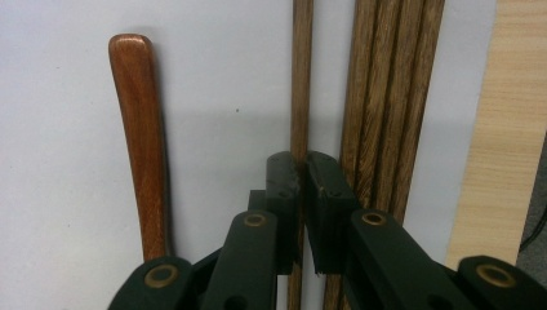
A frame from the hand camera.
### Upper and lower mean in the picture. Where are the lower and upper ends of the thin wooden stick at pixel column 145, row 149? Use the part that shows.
column 158, row 257 and column 131, row 35

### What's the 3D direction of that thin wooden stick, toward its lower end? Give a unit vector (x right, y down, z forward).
[0.02, 0.98, 0.21]

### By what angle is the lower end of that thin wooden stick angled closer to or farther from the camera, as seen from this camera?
Farther by 11°.

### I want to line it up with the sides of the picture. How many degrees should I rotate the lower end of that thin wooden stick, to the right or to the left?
Turn it left by 7°.

